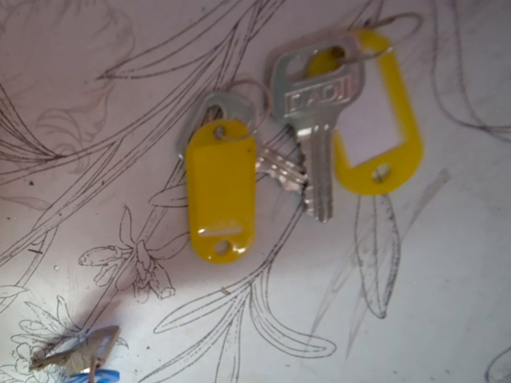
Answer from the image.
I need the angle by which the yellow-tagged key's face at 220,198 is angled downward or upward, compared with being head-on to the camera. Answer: 16 degrees down
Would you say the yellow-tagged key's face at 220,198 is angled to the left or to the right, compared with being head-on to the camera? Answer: right
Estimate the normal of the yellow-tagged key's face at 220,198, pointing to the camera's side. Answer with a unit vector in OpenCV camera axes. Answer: (0.32, 0.25, -0.91)
